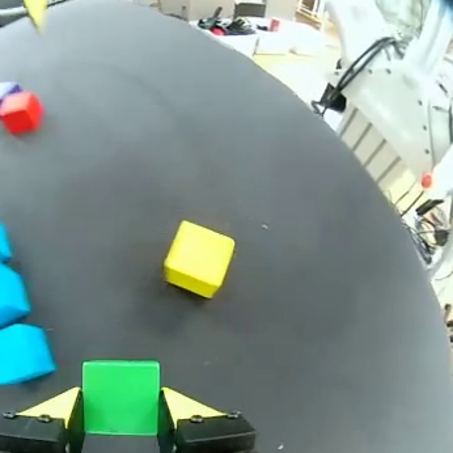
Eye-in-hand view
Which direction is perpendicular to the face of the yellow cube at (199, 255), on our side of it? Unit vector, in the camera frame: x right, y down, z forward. [0.19, -0.44, -0.88]
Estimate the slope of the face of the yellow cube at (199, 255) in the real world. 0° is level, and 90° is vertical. 1°
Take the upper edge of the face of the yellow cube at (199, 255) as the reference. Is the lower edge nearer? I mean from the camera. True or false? true
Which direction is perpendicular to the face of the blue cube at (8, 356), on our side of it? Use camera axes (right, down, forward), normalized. [0.20, -0.46, -0.87]
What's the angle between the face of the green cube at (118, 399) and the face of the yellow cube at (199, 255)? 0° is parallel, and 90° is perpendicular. 5°
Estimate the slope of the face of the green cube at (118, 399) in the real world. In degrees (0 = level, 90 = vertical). 5°
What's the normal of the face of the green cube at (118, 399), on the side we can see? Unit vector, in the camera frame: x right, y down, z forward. [0.28, -0.42, -0.86]
